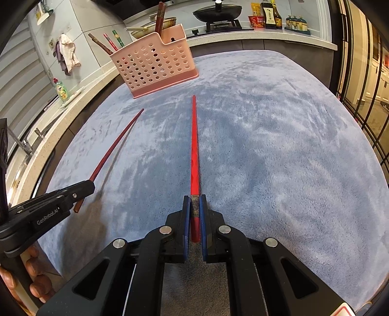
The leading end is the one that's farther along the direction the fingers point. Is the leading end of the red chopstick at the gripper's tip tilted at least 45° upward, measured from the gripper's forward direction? No
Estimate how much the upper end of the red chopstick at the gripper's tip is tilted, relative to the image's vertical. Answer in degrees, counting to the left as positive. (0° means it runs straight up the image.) 0
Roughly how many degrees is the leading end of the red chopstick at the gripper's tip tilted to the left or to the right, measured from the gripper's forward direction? 1° left
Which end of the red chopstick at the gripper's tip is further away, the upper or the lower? Upper
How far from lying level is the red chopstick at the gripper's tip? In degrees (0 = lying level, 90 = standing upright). 5°
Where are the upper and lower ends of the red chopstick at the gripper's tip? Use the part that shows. [194, 95] and [195, 242]
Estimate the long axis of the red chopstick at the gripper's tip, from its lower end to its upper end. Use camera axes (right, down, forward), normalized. x=0.00, y=-0.72, z=0.70
